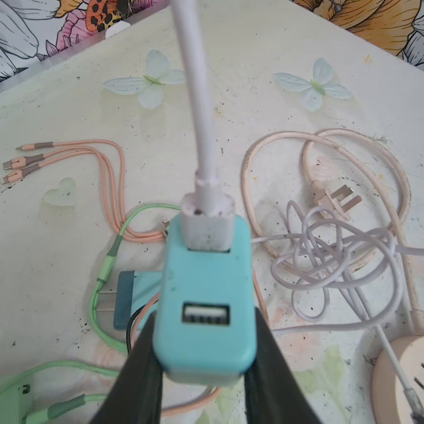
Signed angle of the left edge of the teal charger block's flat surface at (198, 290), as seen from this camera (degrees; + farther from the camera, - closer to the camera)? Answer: 0
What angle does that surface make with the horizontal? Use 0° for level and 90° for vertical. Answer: 5°
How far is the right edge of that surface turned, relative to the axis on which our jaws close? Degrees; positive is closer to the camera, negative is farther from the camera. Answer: -1
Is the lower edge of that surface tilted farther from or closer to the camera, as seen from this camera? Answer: Closer to the camera
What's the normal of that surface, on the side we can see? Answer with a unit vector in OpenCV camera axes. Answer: [0.04, -0.48, -0.88]
